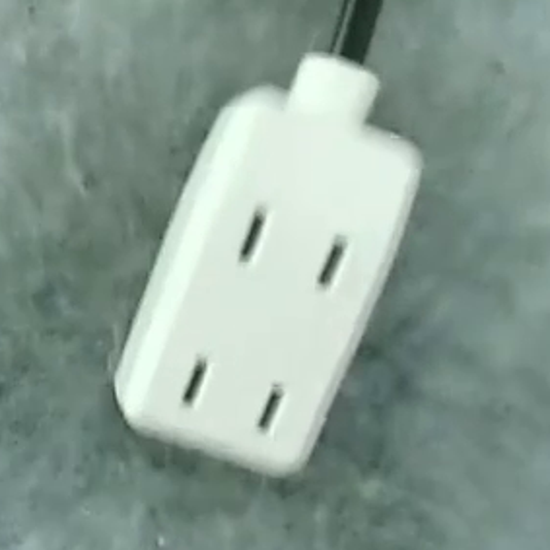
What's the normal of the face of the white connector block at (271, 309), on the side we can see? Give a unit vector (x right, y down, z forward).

x=0.25, y=0.09, z=-0.96

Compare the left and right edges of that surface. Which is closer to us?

left

